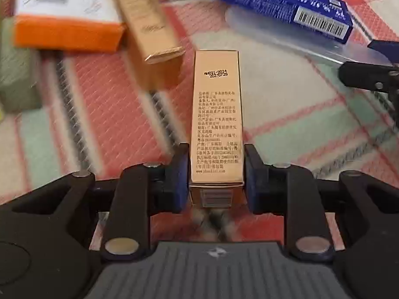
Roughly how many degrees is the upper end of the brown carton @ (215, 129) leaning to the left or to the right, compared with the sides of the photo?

1° right

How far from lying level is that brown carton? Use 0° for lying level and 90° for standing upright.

3°

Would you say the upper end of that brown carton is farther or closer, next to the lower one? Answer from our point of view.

Farther

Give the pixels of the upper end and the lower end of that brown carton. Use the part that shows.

(216, 50) and (214, 207)

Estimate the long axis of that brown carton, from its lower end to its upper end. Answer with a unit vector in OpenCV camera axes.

x=0.04, y=-0.88, z=0.48

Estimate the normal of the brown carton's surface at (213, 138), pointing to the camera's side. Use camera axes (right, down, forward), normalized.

x=-0.05, y=-0.49, z=-0.87

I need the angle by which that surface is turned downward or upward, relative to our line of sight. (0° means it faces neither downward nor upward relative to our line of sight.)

31° up

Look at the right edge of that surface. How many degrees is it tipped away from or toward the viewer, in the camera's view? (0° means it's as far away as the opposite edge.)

1° toward

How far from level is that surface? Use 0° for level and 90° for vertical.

13°

